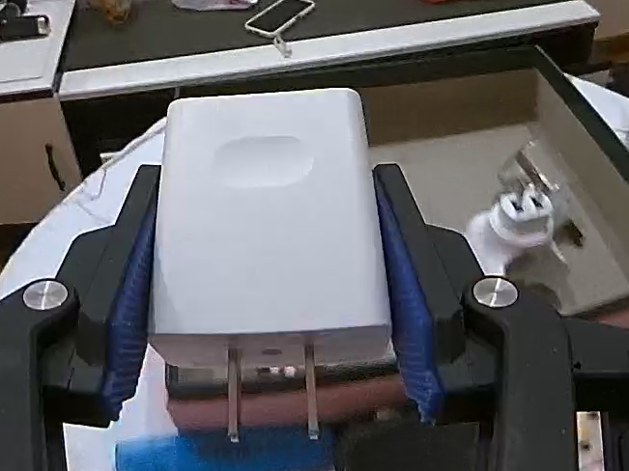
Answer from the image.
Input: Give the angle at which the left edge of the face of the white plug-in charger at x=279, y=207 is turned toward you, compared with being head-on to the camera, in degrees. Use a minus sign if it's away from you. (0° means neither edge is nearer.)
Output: -3
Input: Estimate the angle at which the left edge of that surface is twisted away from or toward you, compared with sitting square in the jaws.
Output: 5 degrees away
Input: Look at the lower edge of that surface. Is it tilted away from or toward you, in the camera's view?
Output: Toward
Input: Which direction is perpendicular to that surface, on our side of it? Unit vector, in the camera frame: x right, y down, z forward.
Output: [-0.01, -0.47, -0.88]
